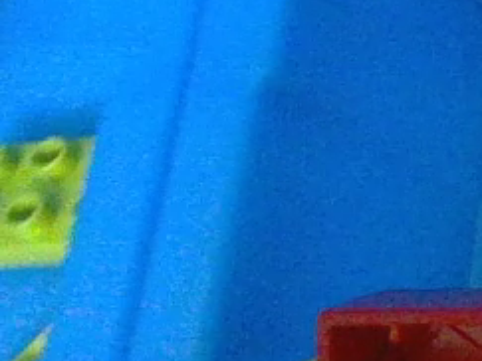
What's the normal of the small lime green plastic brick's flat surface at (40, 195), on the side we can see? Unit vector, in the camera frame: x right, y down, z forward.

[-0.45, -0.33, -0.83]

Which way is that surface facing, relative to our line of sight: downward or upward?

up

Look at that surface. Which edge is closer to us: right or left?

right

